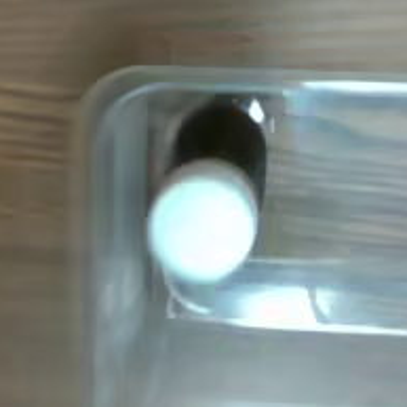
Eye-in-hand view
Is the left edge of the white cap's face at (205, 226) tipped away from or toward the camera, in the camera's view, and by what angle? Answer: 5° away
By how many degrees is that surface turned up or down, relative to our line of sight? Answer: 20° down
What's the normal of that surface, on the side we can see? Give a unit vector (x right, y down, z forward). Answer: (-0.08, 0.30, -0.95)
